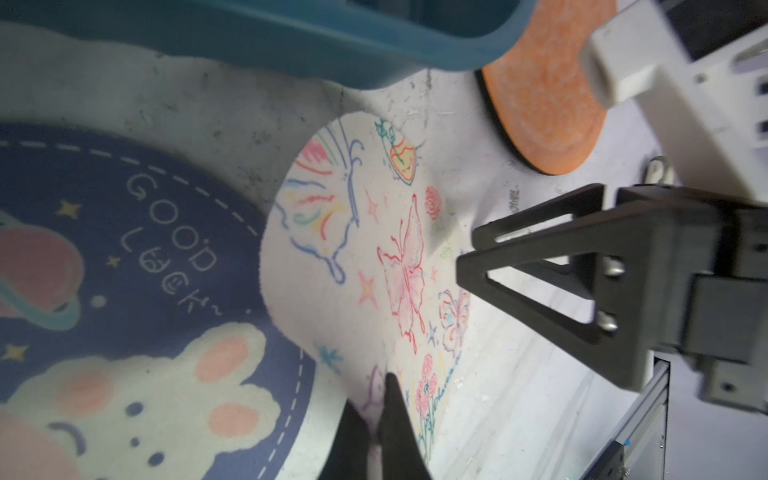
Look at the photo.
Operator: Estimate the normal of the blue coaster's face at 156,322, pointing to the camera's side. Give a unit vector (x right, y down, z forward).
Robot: [0.51, 0.09, -0.86]
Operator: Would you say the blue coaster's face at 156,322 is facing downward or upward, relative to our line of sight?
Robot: Down
